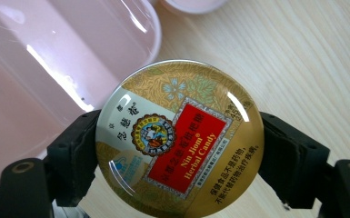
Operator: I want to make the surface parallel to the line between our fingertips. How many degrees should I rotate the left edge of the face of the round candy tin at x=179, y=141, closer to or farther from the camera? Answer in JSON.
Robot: {"turn": "closer", "degrees": 2}
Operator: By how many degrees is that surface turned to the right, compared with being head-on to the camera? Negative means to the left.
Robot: 5
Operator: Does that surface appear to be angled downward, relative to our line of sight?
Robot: Yes
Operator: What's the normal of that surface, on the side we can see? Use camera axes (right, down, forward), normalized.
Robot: (0.06, 0.19, -0.98)
